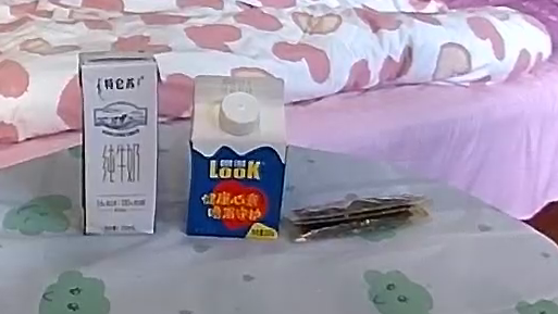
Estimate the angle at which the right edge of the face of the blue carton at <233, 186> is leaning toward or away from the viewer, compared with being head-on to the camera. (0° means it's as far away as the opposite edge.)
away from the viewer by 3°
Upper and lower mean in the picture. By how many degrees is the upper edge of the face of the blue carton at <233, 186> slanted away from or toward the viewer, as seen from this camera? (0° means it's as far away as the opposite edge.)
toward the viewer by 23°
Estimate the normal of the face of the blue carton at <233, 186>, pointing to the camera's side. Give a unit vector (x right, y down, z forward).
x=0.12, y=0.35, z=-0.93
